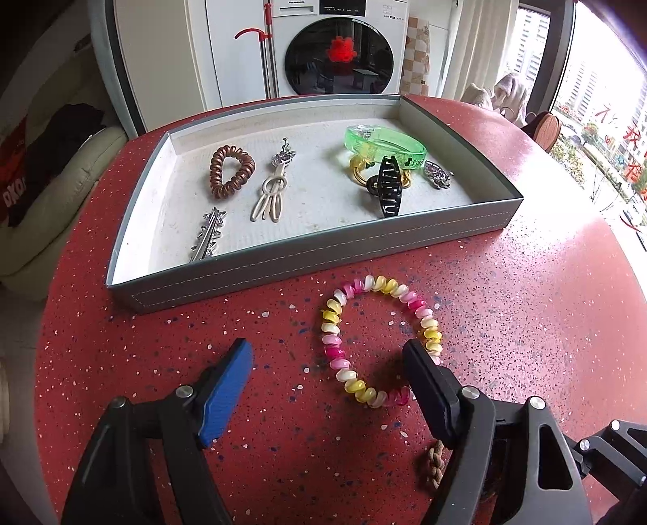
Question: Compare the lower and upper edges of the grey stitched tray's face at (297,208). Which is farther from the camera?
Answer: upper

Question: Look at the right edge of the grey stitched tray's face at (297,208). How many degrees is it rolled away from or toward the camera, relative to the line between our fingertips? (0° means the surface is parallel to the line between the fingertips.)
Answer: toward by 1°

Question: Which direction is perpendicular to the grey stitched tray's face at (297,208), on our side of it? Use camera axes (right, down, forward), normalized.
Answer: x=-0.01, y=-0.57, z=-0.82

